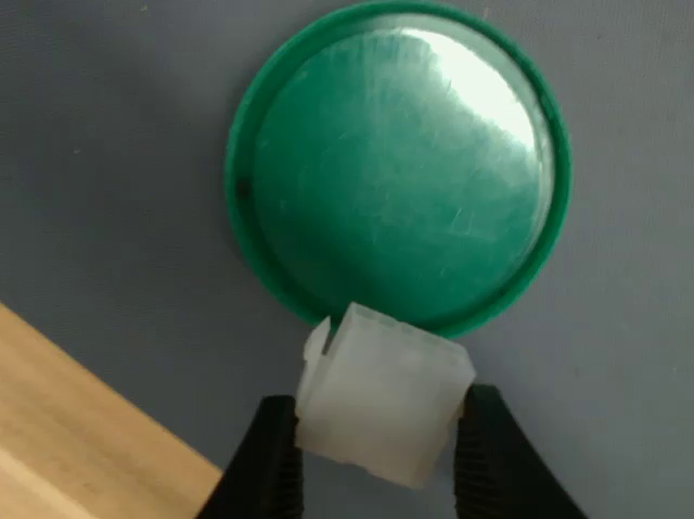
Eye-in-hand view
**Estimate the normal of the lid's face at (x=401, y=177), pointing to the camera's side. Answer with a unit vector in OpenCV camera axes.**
x=-0.06, y=0.30, z=-0.95

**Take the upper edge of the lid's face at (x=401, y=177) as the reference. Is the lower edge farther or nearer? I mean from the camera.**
farther

